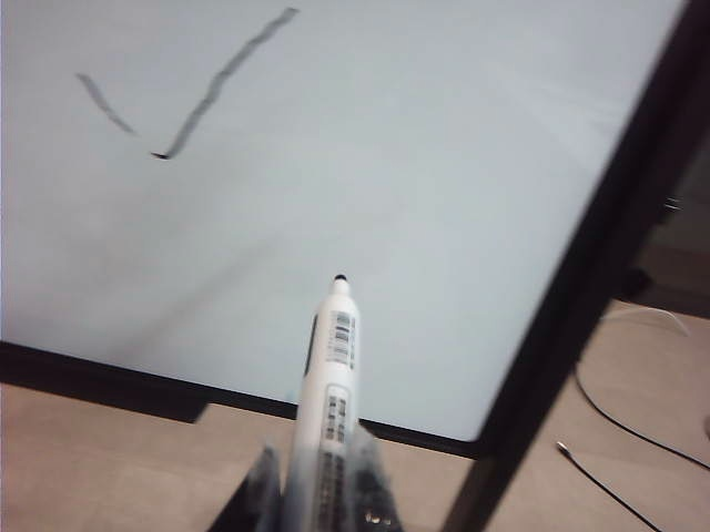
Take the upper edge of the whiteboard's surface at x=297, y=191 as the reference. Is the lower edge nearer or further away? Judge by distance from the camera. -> further away
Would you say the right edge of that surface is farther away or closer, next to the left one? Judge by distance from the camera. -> closer
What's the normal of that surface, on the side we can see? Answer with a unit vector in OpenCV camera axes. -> x=-0.12, y=0.46, z=-0.88
